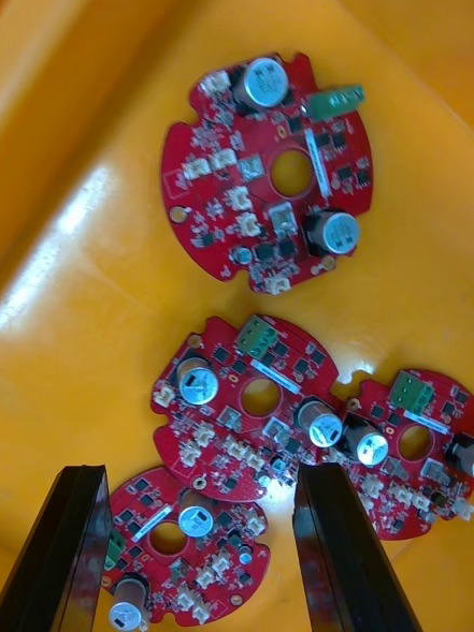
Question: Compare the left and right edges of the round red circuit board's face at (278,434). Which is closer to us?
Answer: The left edge

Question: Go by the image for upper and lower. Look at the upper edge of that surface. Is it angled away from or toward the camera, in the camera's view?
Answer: Toward the camera

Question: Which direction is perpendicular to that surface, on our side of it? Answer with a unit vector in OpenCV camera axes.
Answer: x=0.21, y=0.19, z=-0.96

